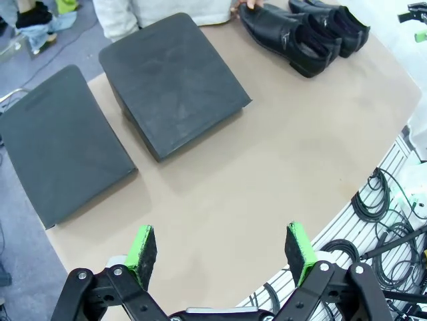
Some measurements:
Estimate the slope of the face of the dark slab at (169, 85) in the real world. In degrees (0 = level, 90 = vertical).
15°

